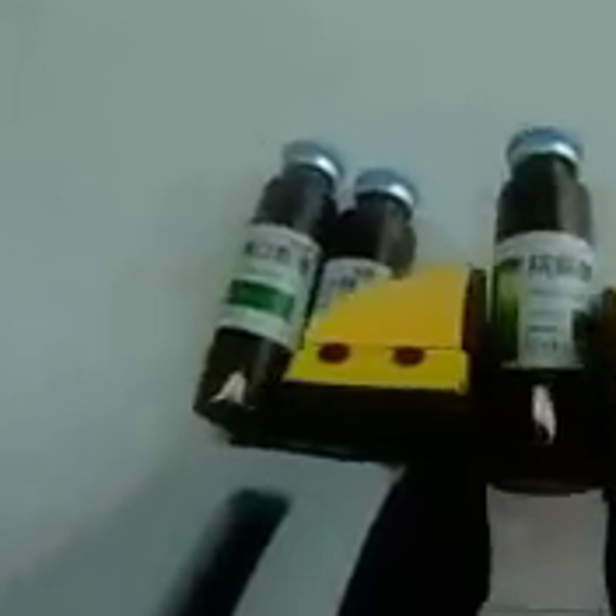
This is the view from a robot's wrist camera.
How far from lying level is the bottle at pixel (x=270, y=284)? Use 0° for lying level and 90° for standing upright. 1 degree
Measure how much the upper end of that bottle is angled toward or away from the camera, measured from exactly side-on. Away from the camera by 25 degrees
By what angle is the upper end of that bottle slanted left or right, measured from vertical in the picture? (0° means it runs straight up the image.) Right by 19 degrees
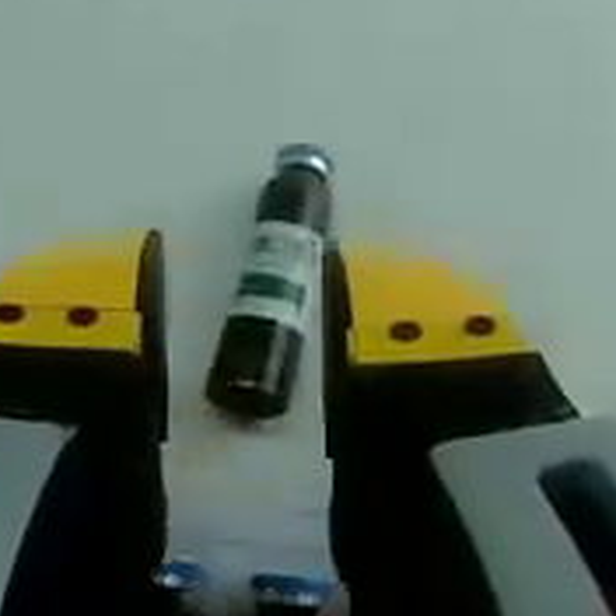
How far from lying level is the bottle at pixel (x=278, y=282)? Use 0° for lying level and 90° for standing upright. 1 degree
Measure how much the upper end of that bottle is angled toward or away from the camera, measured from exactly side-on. Away from the camera by 28 degrees
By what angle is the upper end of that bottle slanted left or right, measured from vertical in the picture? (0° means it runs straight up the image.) Right by 14 degrees
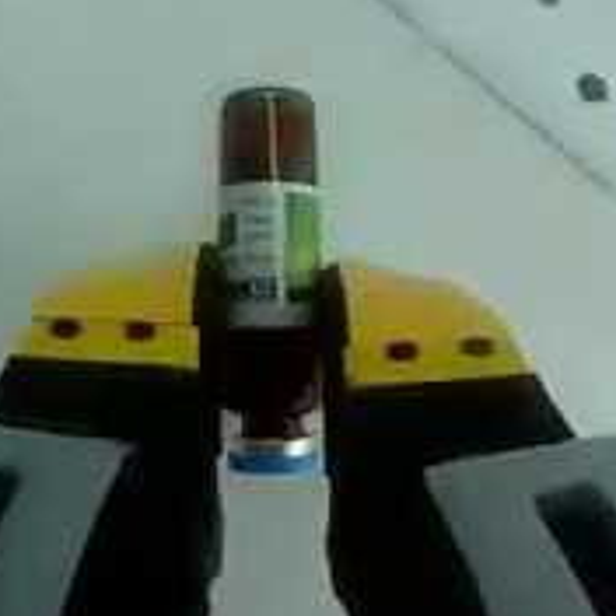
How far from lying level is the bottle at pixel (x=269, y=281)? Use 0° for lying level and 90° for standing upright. 8 degrees
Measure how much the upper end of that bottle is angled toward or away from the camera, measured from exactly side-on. Away from the camera by 3 degrees
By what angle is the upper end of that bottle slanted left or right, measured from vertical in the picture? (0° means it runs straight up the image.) 0 degrees
